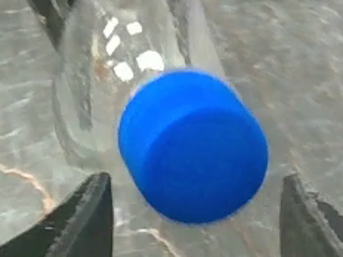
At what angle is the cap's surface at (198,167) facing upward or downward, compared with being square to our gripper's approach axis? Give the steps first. Normal (right, down, forward): x=0.23, y=0.32, z=-0.92
Fingers: x=0.03, y=-0.79, z=0.61
Result: 33 deg upward.
